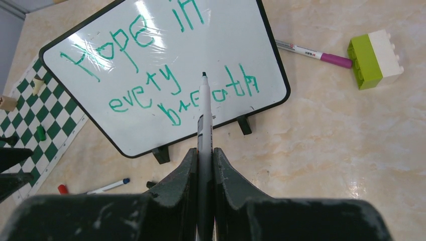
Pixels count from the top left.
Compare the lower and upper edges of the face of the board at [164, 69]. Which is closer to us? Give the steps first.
Normal (right, down, forward): [-0.05, 0.55, -0.84]
Result: Upper
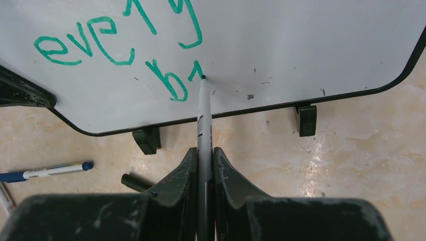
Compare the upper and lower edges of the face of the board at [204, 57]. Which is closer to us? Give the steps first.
Normal (right, down, forward): [-0.03, 0.77, -0.64]
Result: Upper
